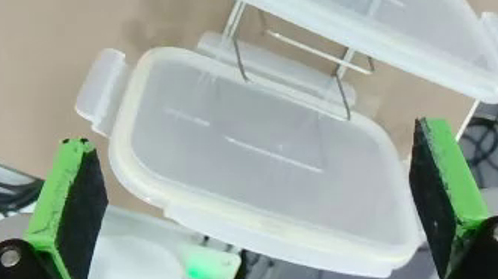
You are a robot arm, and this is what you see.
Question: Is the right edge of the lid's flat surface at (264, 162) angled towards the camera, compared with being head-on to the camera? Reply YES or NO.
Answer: NO

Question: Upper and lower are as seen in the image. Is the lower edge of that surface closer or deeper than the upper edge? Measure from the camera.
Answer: Closer

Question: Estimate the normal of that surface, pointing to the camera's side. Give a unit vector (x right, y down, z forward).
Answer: [0.38, -0.72, -0.58]

